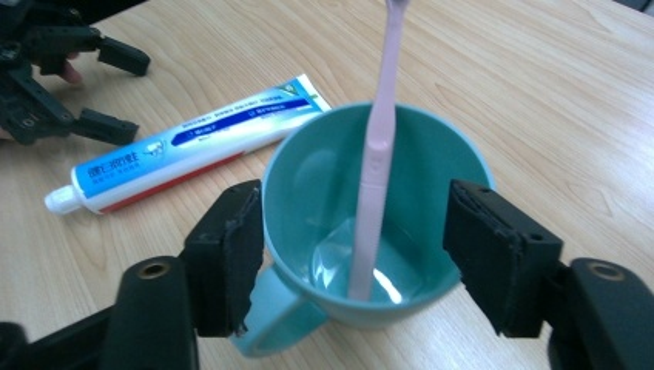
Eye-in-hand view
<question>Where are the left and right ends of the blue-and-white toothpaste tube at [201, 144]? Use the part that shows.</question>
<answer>[49, 209] and [323, 92]</answer>
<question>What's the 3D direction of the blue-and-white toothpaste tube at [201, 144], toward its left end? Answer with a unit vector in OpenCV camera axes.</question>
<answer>(-0.85, 0.44, -0.28)</answer>
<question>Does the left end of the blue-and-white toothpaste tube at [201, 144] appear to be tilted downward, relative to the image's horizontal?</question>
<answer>Yes</answer>
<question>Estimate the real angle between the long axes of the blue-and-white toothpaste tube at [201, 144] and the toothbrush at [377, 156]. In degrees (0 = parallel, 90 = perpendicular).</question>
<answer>66°</answer>
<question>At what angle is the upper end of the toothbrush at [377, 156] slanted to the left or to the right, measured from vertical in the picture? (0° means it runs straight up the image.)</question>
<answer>8° to the right</answer>
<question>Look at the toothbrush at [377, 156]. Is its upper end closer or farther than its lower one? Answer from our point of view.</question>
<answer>Closer</answer>
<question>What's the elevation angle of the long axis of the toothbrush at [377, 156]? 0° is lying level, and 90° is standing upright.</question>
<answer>48°</answer>
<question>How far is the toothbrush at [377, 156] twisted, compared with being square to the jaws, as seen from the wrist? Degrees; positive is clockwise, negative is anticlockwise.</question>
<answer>4</answer>
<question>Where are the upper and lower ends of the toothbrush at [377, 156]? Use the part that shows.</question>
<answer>[397, 0] and [358, 299]</answer>
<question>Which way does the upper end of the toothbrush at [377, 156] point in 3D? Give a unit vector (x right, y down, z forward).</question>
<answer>(0.08, -0.95, -0.31)</answer>
